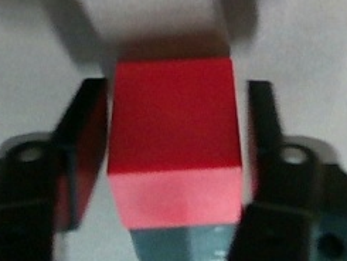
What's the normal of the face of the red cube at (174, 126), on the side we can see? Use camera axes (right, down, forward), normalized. x=-0.05, y=-0.49, z=-0.87
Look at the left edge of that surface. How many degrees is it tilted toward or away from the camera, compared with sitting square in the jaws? 1° toward the camera
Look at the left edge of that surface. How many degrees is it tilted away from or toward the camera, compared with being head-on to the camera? 3° away from the camera
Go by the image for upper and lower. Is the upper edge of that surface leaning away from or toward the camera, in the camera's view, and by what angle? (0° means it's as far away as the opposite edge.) 30° away from the camera
